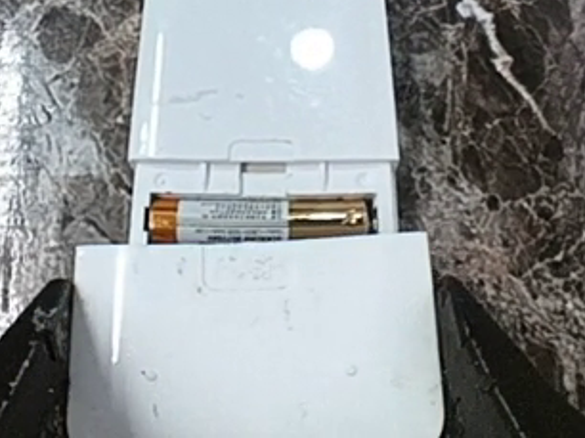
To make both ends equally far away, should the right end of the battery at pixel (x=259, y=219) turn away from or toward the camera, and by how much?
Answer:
0 degrees.
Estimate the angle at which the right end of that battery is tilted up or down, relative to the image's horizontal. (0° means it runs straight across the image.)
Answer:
1 degree up.
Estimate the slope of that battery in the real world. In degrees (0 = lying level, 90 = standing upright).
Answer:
1 degree.
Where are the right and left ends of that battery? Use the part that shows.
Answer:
(x=373, y=214) and (x=146, y=219)
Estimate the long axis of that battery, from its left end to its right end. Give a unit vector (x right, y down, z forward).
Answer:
(1.00, -0.03, 0.06)
